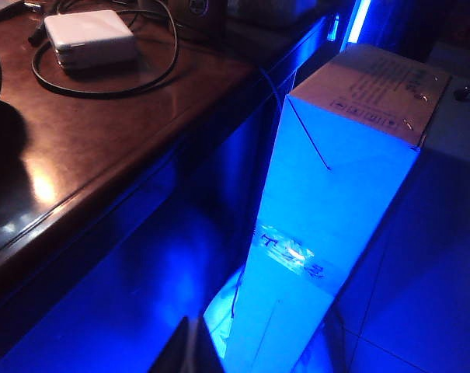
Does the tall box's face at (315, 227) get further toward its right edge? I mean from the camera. no
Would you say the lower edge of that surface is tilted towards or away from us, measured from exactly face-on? away
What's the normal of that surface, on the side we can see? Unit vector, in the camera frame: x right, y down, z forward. [-0.56, 0.51, -0.65]
